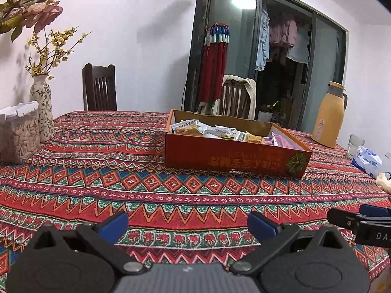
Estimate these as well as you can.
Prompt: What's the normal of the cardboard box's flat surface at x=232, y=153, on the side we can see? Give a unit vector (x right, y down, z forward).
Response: (0.05, 0.43, -0.90)

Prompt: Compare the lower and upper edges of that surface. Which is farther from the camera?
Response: Lower

